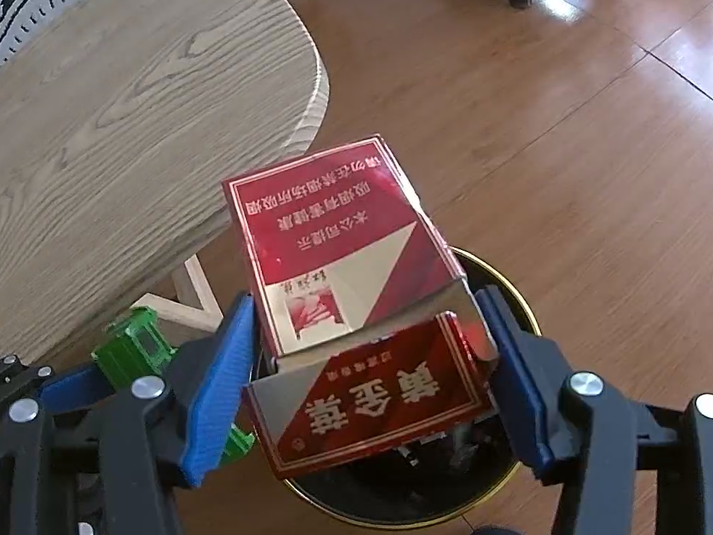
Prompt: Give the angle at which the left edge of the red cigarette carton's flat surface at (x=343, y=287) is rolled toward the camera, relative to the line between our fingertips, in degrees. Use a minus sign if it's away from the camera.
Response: -6

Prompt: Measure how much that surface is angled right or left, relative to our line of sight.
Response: left by 9°

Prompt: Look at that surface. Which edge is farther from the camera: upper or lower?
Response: the upper edge

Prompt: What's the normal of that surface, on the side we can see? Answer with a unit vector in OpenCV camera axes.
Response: x=-0.12, y=-0.47, z=-0.87

